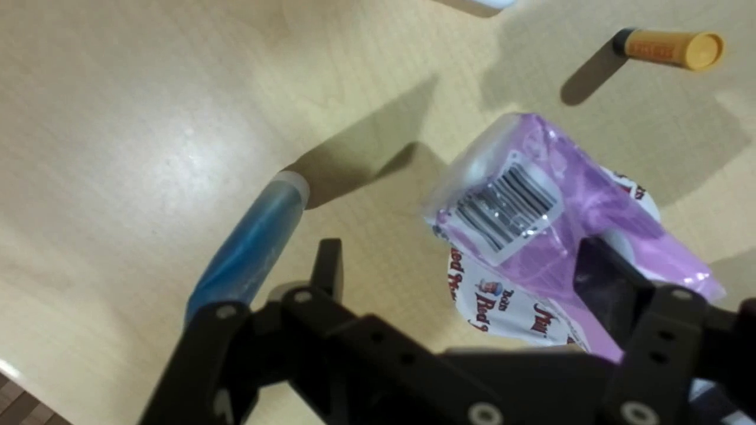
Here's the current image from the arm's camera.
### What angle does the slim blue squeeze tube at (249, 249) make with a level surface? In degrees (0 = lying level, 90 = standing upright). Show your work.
Ends: lower (190, 328); upper (302, 176)
Axis, upper to lower (right, down, forward): x=-0.07, y=0.39, z=-0.92
Up: x=-0.05, y=0.41, z=-0.91
Result: 88°

